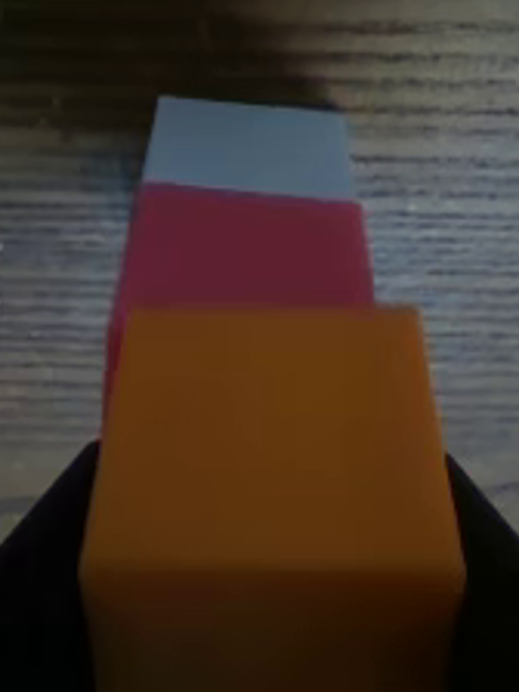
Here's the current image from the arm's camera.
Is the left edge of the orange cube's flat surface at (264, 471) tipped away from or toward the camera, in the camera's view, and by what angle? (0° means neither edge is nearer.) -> Toward by 4 degrees.
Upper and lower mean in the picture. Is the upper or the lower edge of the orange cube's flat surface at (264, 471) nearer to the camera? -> Lower.
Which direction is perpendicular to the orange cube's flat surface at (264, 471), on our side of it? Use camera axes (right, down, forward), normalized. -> (0.06, -0.63, -0.77)
